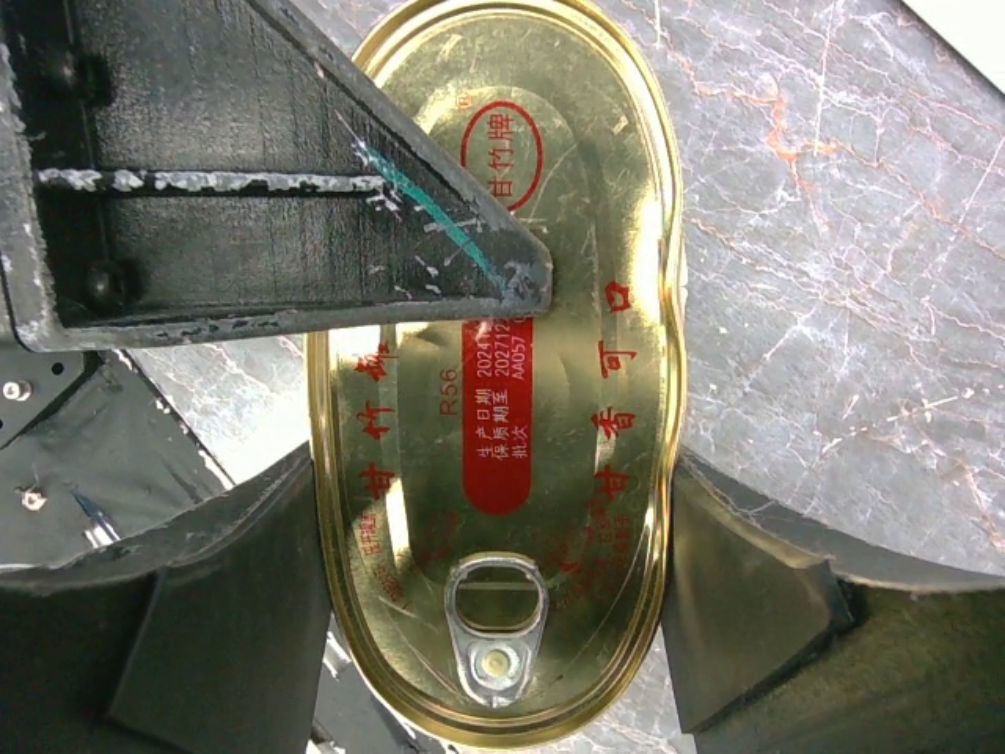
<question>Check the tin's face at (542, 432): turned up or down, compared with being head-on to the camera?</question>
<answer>down</answer>
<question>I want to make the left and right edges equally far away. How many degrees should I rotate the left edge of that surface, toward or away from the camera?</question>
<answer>turn it away from the camera by 4 degrees</answer>
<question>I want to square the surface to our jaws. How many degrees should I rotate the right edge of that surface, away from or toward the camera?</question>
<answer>0 degrees</answer>
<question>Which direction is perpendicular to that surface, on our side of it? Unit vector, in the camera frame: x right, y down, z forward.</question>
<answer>[0.00, 0.07, -1.00]</answer>
